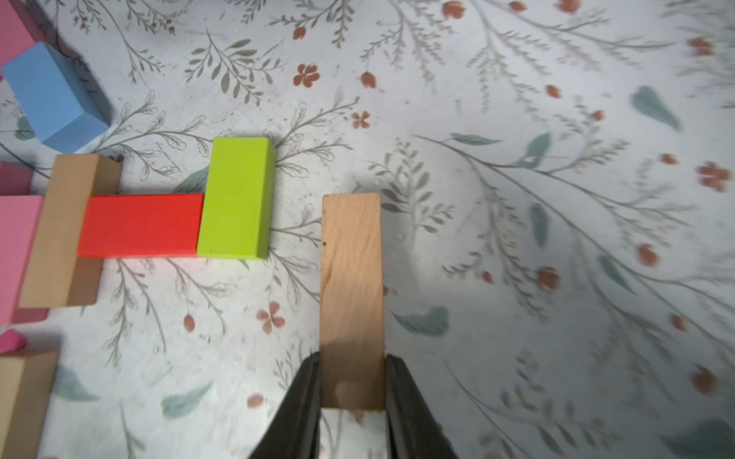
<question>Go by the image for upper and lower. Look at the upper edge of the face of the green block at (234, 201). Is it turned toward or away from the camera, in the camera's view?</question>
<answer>away</answer>
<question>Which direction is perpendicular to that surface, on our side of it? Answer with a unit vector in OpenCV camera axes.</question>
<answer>(0.01, -0.20, -0.98)</answer>
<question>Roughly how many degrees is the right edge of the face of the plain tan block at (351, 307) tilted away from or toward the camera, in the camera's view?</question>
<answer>4 degrees toward</answer>
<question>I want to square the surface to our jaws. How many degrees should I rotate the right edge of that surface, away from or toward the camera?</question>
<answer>turn it 3 degrees away from the camera</answer>
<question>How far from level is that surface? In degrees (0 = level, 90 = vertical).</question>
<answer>4 degrees</answer>
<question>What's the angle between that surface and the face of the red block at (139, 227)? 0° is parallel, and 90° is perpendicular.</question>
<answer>5 degrees</answer>
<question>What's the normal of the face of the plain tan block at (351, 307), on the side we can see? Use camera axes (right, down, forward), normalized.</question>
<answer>(-0.01, -0.27, -0.96)</answer>
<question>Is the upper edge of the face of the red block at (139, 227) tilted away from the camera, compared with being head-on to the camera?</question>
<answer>yes</answer>
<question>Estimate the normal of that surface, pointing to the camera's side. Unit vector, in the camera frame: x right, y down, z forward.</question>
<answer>(0.02, -0.19, -0.98)</answer>
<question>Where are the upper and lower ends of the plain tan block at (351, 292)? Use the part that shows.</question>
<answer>(349, 194) and (354, 410)</answer>
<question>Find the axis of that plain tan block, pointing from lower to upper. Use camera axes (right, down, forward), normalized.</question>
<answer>(-0.05, -0.96, 0.28)</answer>
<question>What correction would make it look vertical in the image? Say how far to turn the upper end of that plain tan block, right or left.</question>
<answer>turn it 2 degrees right</answer>
